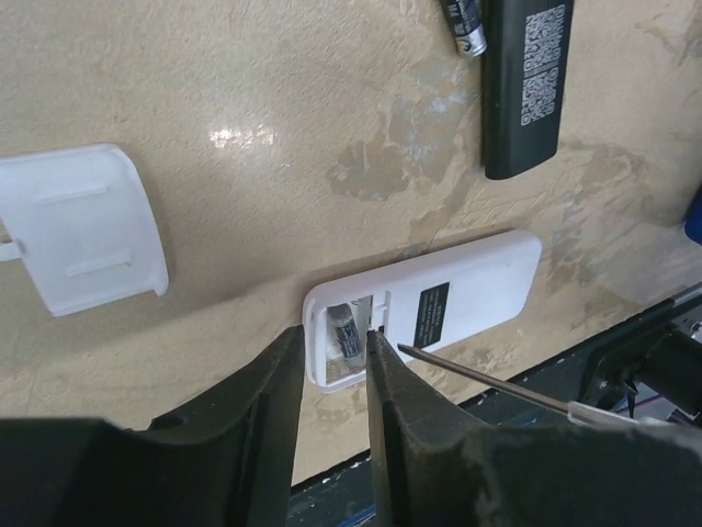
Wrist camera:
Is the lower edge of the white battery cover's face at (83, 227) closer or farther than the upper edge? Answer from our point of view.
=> Farther
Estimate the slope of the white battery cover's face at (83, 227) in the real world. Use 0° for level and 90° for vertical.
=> 2 degrees
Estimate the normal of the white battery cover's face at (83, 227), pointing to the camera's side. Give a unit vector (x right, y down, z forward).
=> x=0.46, y=0.47, z=-0.75
